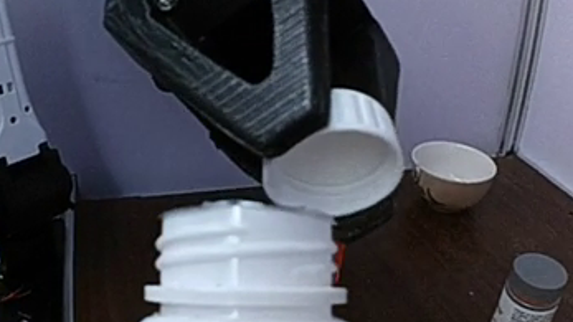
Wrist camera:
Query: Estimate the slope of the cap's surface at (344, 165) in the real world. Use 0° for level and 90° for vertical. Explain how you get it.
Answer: Normal (right, down, forward): [0.17, 0.68, -0.71]
Up: [0.07, -0.88, -0.46]
Result: 75 degrees.
